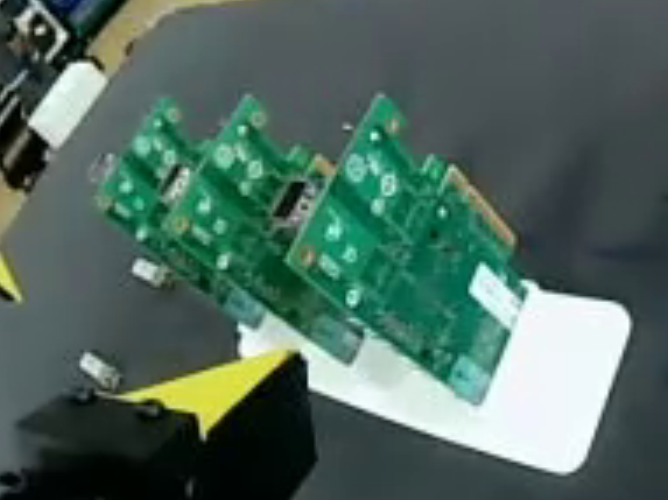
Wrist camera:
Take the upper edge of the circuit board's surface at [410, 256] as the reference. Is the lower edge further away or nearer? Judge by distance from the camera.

further away

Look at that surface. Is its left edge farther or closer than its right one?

closer

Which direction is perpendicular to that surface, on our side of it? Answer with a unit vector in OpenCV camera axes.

x=0.69, y=0.14, z=-0.71

